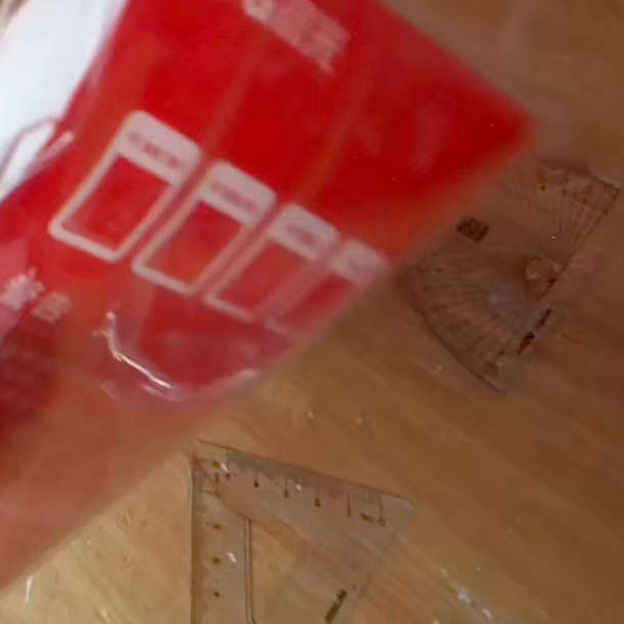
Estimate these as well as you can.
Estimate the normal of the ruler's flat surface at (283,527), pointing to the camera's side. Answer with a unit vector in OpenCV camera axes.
(0.19, -0.23, -0.96)
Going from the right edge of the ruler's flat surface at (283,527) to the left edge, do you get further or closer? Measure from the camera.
closer
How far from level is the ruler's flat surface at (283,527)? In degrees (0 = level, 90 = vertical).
0 degrees
